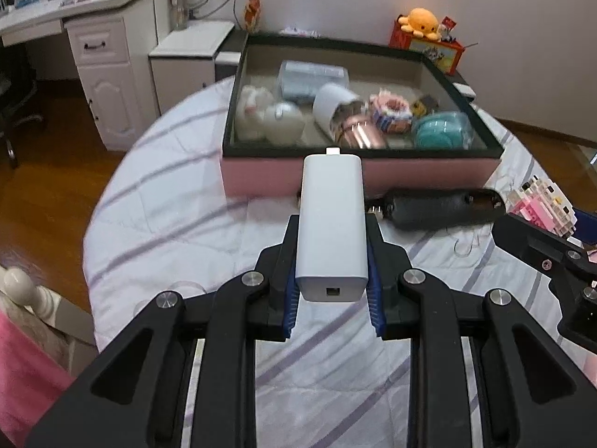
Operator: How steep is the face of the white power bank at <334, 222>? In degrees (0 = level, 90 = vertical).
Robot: 10 deg
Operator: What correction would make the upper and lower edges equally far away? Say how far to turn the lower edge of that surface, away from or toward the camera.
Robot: turn it 28 deg away from the camera
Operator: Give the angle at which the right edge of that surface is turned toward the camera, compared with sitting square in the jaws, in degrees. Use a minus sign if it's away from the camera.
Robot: -1
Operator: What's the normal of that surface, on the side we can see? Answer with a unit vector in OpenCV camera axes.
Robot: (-0.06, -0.46, -0.88)
